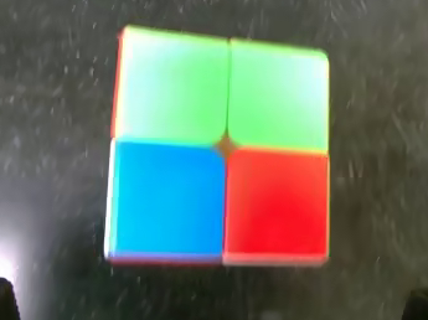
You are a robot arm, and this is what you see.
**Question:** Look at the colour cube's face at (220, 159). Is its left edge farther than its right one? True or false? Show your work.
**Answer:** Normal (right, down, forward): (0.21, -0.13, -0.97)
Result: False.

